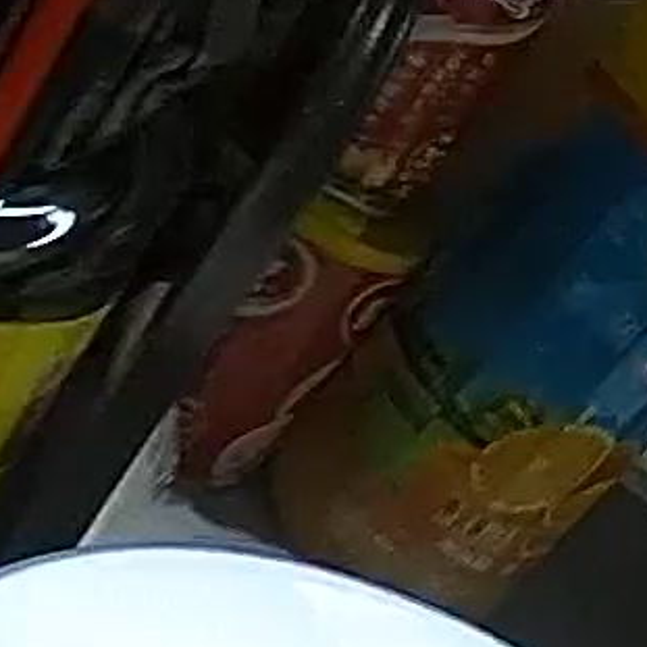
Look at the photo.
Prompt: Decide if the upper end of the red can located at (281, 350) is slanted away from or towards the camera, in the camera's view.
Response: towards

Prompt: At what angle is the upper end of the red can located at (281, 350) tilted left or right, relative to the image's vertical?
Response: right by 33°

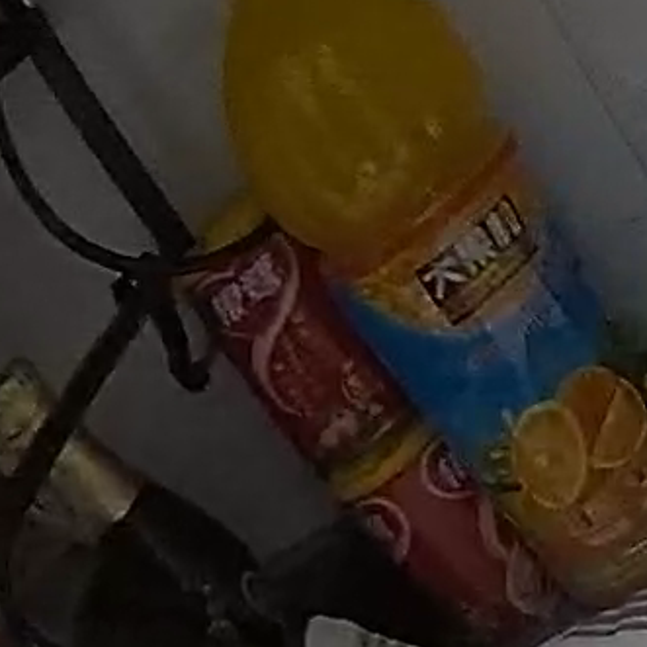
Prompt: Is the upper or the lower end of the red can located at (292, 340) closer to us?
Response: upper

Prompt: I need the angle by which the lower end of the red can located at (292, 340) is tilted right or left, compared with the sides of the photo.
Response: right by 31°

